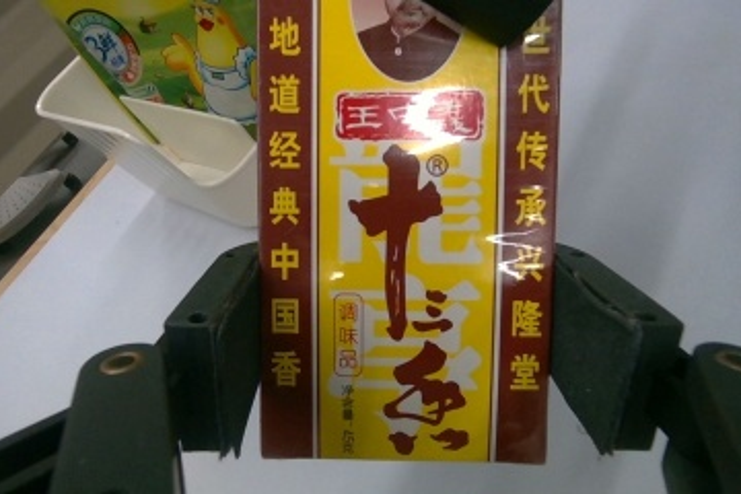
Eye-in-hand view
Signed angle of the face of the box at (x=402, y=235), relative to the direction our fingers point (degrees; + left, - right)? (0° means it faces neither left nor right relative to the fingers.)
3
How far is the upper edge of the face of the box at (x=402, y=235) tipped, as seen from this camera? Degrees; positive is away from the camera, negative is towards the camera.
-3
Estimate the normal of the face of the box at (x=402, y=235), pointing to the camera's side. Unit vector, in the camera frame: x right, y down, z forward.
x=-0.01, y=0.08, z=-1.00
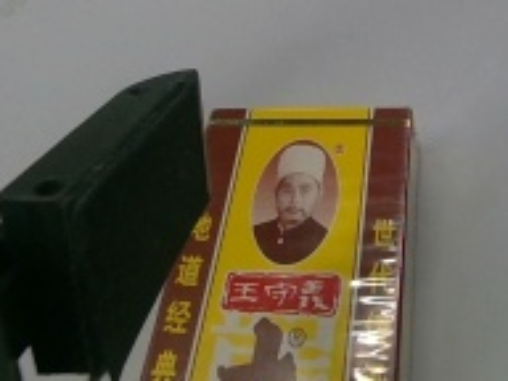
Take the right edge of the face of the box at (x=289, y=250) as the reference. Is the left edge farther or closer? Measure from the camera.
farther
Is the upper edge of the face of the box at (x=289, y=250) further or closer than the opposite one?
further
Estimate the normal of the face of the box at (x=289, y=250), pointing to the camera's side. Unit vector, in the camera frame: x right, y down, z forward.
x=-0.31, y=-0.37, z=-0.87
